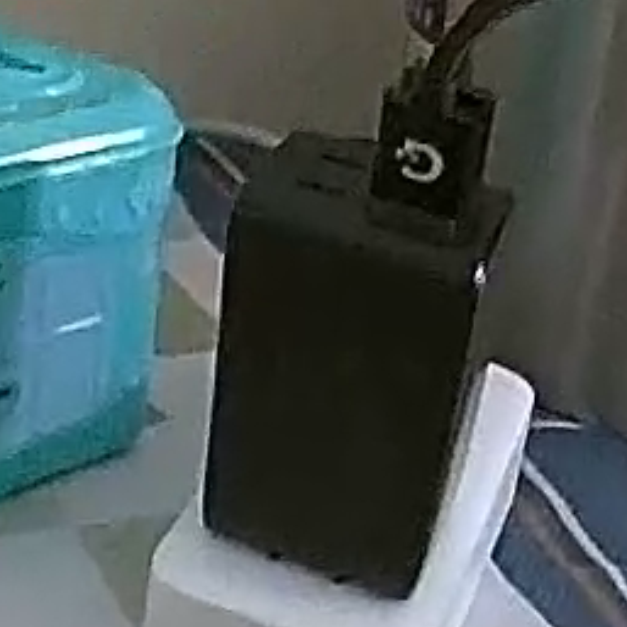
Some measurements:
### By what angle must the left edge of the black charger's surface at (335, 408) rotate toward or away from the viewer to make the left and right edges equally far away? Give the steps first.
Normal (right, down, forward): (-0.23, 0.43, -0.87)
Result: turn it toward the viewer by 15 degrees

